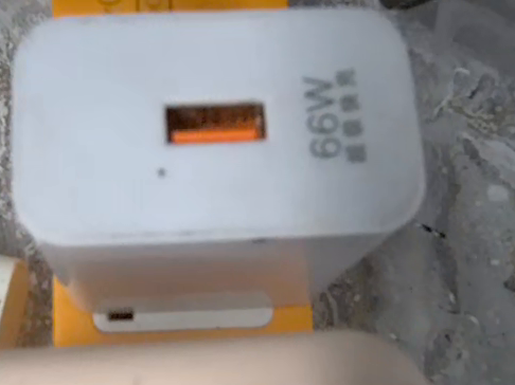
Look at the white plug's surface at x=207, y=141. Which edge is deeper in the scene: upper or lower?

upper

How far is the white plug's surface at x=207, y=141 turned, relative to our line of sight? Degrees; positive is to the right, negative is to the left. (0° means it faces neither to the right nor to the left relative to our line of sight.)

4

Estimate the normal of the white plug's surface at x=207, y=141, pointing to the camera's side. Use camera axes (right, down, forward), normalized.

(0.13, -0.26, -0.96)

